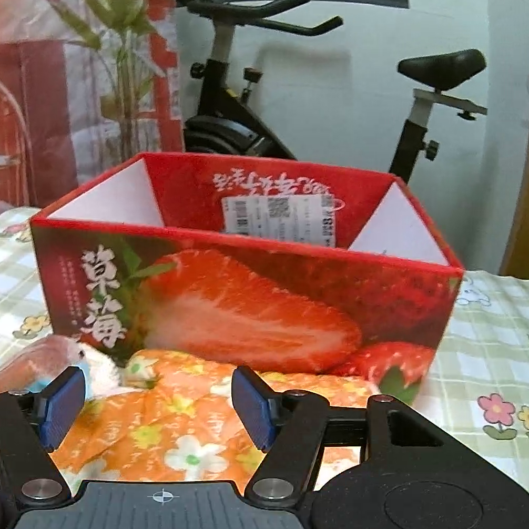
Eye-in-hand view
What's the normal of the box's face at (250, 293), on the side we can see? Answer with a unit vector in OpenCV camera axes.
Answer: [-0.13, 0.45, -0.89]
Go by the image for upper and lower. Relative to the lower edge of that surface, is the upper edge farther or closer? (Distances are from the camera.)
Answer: closer
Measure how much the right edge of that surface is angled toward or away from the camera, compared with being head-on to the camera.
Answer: toward the camera by 11 degrees
